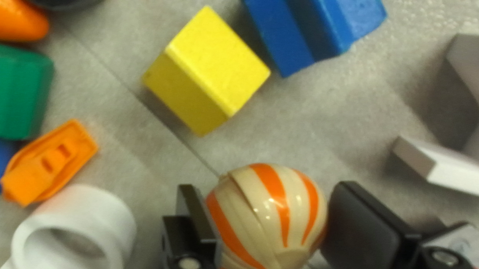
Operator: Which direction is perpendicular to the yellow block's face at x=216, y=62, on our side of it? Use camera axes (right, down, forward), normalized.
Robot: [0.39, -0.09, -0.92]
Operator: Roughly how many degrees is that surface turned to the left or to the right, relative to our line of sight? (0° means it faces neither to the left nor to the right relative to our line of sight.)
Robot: Right by 20°
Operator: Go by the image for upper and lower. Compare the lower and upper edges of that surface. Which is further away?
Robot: Upper
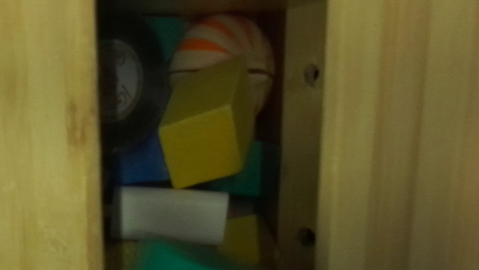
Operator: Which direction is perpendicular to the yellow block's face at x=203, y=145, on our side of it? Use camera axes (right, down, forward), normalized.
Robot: [0.10, 0.34, -0.94]
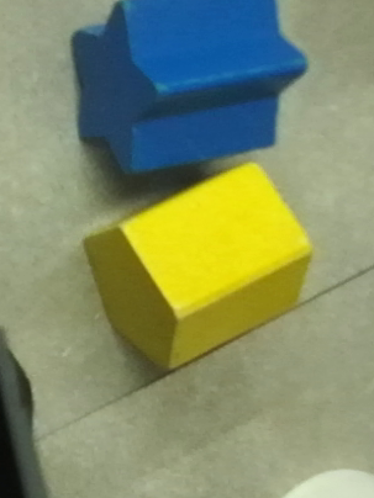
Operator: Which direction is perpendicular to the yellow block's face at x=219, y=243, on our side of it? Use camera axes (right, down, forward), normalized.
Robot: [0.28, -0.33, -0.90]
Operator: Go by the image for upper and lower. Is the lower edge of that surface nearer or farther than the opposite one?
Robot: Nearer
